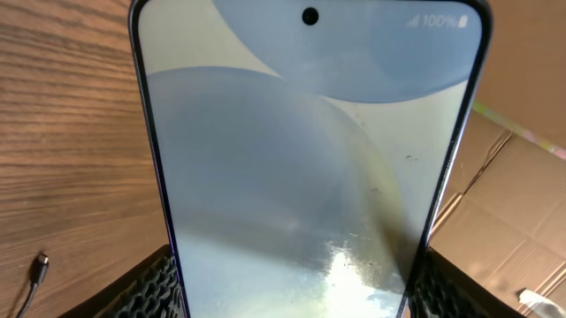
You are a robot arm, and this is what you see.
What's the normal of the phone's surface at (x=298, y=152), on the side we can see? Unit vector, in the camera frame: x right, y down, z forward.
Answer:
x=-0.06, y=0.42, z=-0.91
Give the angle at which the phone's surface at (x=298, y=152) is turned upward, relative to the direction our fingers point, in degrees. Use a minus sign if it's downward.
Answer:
1
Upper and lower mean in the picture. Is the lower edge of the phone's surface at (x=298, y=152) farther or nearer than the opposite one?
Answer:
Farther.
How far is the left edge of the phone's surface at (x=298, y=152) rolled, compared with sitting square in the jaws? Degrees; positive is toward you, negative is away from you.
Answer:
-3
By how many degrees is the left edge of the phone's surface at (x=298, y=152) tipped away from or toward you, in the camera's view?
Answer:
1° away from me.
